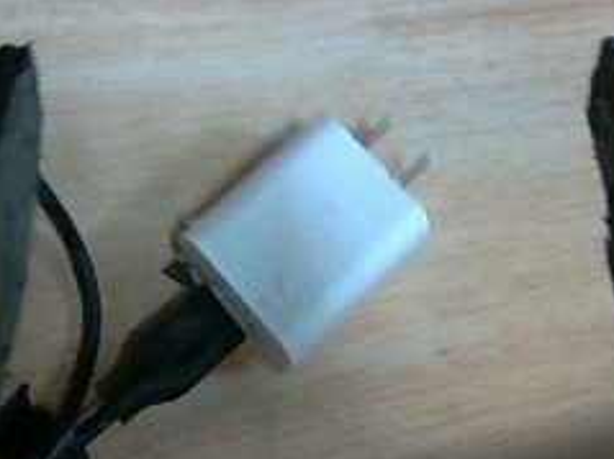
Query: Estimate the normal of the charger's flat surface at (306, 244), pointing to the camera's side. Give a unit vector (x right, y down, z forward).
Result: x=0.29, y=-0.32, z=-0.90
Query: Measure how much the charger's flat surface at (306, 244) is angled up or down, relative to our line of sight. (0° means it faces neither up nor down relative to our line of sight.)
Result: 18° up
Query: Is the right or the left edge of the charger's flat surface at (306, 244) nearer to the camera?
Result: the left edge
